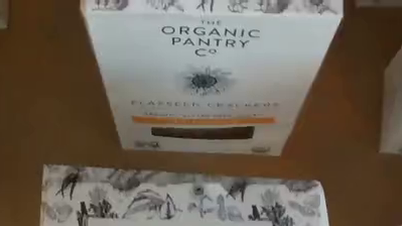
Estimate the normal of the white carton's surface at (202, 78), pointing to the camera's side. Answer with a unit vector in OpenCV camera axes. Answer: x=-0.01, y=0.91, z=-0.42
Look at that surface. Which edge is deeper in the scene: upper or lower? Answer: lower
